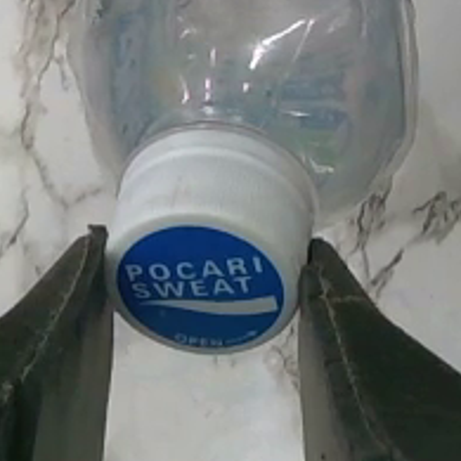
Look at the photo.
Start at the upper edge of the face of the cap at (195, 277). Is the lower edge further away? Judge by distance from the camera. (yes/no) Yes
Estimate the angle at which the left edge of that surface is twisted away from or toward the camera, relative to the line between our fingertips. Away by 7 deg
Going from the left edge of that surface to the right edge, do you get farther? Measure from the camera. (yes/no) No
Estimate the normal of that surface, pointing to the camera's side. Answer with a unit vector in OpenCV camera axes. x=-0.14, y=0.63, z=-0.76
